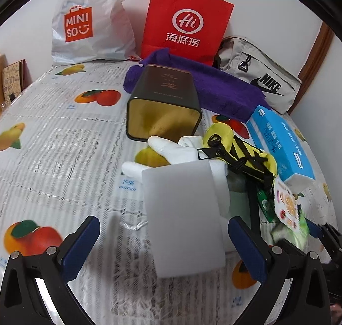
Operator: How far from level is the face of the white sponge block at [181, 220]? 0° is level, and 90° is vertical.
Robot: 26°
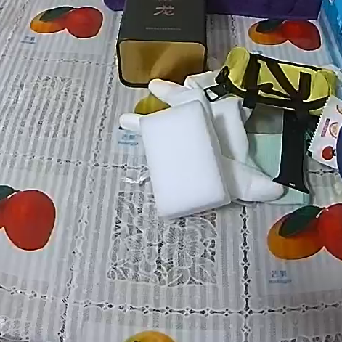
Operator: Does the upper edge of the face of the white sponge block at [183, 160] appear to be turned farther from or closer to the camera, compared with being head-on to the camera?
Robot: farther
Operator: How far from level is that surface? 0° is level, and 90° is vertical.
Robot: 26°
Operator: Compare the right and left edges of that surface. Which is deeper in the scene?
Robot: left
